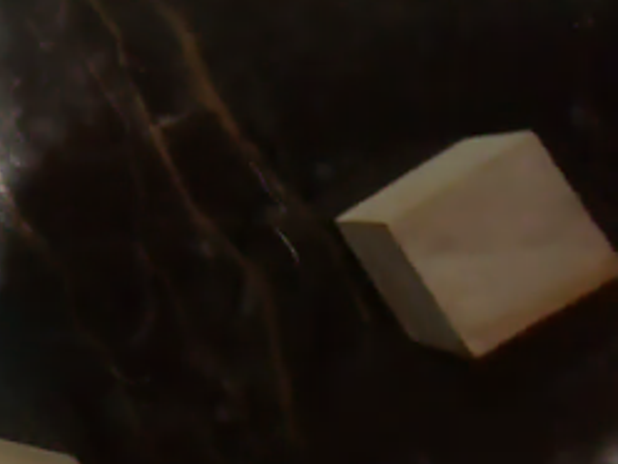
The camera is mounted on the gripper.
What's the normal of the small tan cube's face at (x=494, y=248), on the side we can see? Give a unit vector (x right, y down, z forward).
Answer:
x=0.28, y=-0.01, z=-0.96
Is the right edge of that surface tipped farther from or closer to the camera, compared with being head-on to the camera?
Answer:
Farther from the camera.
